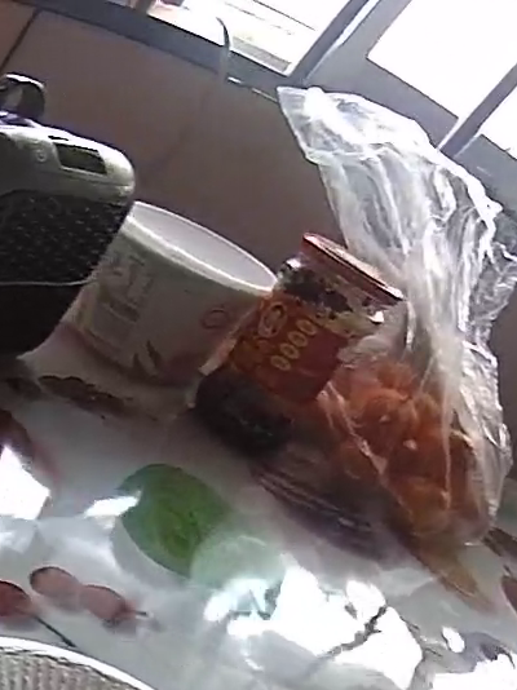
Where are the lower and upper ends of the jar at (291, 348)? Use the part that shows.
(226, 441) and (357, 257)

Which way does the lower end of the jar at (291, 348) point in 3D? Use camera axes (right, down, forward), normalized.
[-0.51, 0.81, 0.28]

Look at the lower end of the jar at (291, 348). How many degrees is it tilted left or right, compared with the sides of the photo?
36 degrees left

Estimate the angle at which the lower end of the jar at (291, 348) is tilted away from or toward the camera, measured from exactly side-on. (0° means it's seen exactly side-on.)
16 degrees away

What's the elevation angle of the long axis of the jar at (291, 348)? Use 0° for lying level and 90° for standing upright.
89 degrees

